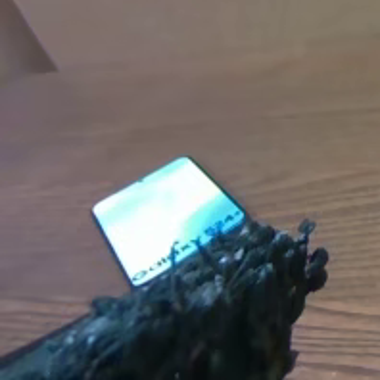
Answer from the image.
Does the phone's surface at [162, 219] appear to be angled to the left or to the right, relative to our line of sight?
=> Left.
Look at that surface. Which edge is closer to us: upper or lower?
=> Lower.
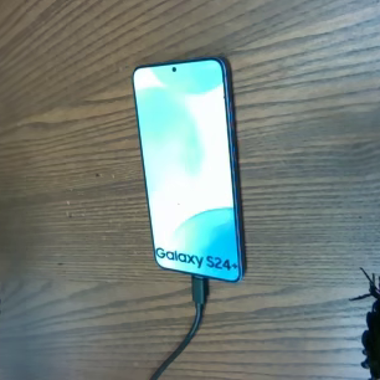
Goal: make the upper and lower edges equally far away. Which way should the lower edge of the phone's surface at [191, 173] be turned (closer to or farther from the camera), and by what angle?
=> Turn it 17 degrees closer to the camera.
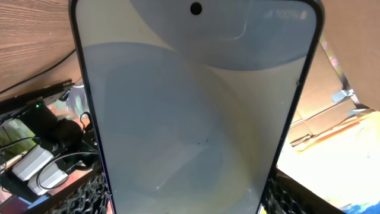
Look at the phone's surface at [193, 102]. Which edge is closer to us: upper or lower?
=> Upper.
